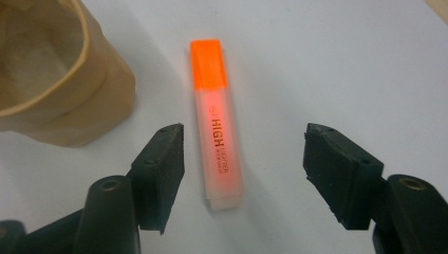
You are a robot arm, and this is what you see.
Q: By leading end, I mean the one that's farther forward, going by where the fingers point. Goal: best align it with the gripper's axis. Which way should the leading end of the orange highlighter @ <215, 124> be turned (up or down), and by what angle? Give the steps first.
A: Ends: upper <203, 39>; lower <228, 207>
Axis, lower to upper (right, down, forward): [-0.15, -0.97, 0.21]
Fingers: [-0.01, -0.31, 0.95]
Result: turn it down by 60°
